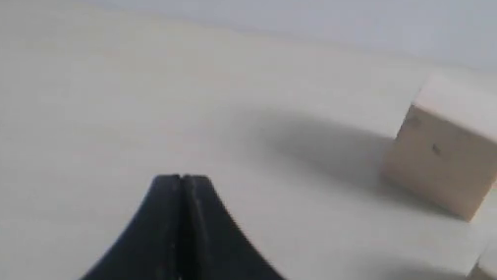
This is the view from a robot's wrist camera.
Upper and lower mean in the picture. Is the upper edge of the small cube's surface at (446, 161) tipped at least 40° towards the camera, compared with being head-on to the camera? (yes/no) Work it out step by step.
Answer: Normal (right, down, forward): (-0.50, 0.42, -0.76)
Result: No.
